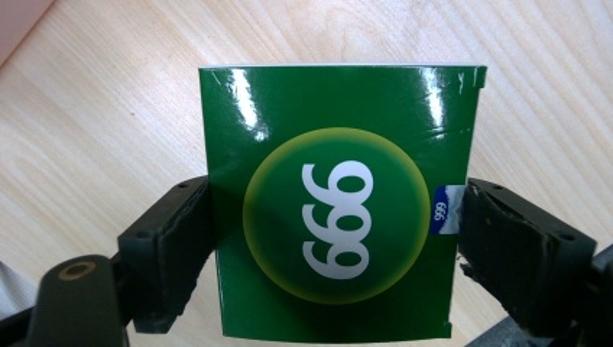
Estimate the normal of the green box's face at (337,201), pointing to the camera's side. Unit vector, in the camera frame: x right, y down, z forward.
[-0.03, 0.24, -0.97]
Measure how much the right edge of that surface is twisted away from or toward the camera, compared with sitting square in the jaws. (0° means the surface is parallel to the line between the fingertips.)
Toward by 2 degrees
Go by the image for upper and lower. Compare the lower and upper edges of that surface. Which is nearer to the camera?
Upper
